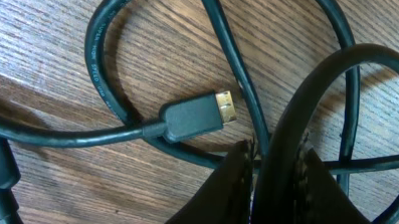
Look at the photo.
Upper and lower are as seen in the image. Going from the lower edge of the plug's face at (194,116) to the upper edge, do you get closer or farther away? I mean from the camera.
Closer
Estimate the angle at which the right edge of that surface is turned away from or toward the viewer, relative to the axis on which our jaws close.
Away by 12 deg
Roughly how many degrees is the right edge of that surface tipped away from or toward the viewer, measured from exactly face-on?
Toward by 2 deg
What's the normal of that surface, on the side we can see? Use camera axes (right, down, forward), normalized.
x=-0.02, y=0.20, z=-0.98
